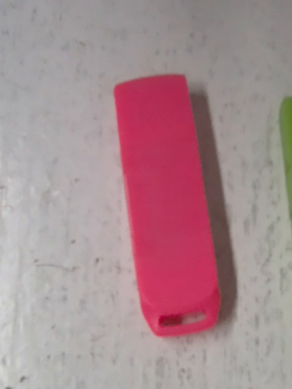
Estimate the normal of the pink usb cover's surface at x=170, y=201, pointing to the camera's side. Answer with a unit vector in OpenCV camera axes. x=-0.10, y=-0.36, z=-0.93
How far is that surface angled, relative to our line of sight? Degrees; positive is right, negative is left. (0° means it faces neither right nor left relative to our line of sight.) -3
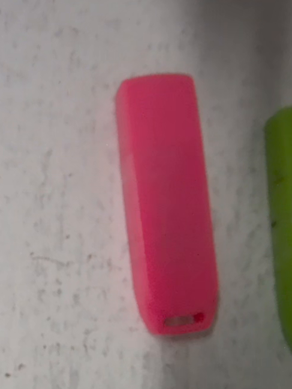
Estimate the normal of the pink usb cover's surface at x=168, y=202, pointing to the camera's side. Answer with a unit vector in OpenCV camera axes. x=0.38, y=-0.29, z=-0.88
